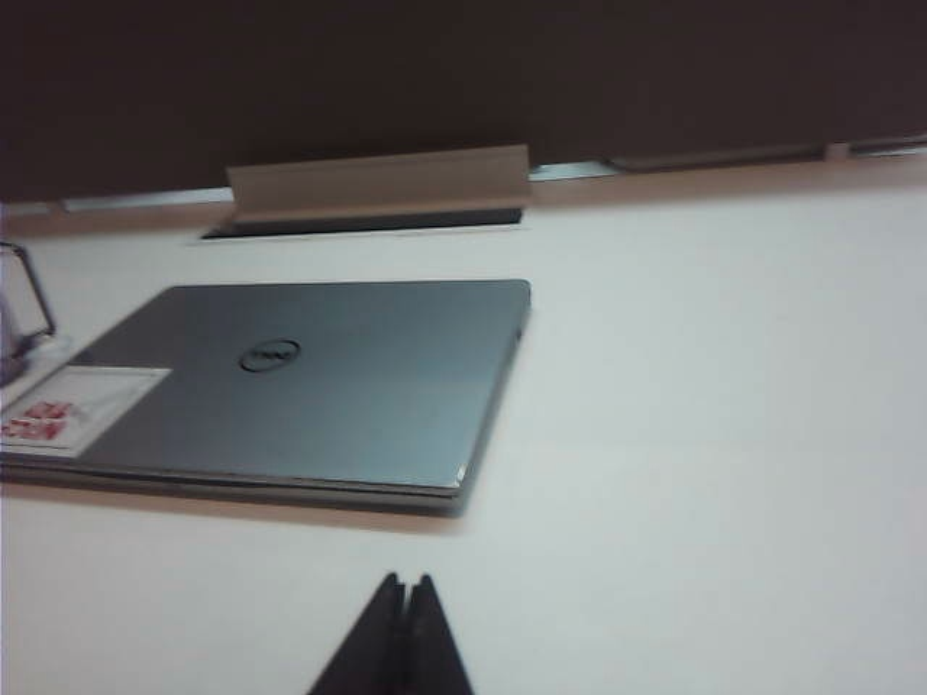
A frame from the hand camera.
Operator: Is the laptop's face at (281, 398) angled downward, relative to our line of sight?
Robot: no
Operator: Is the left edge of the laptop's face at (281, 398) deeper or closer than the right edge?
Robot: deeper
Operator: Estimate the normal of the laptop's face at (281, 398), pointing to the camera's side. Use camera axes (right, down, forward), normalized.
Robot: [-0.14, -0.85, -0.51]
